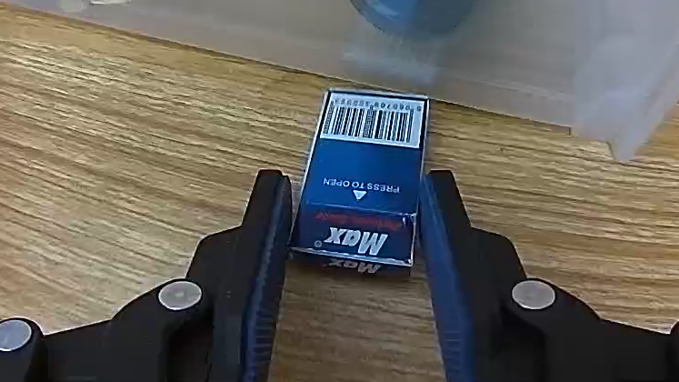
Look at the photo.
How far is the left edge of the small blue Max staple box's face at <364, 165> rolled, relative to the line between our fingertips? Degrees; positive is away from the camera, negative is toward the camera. 2
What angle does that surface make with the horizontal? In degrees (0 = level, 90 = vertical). 4 degrees
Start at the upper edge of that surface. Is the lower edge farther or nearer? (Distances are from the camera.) nearer
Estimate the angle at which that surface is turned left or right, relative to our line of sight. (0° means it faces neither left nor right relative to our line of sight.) left by 1 degree
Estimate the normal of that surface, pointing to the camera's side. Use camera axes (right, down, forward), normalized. x=-0.05, y=-0.47, z=-0.88
